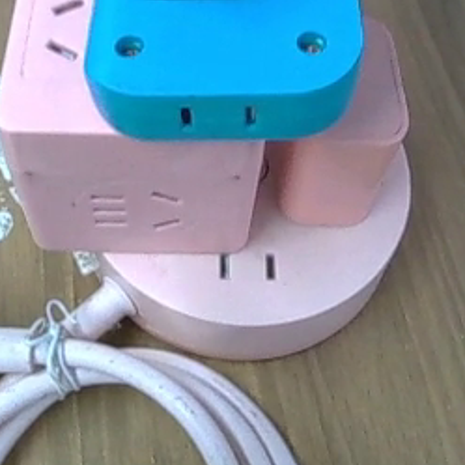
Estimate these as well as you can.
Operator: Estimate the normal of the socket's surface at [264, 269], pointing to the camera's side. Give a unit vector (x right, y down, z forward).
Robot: (0.06, -0.41, -0.91)
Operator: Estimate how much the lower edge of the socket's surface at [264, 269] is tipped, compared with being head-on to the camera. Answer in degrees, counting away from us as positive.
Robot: -22
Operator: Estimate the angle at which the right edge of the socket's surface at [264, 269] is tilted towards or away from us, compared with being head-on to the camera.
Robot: 6° away from us
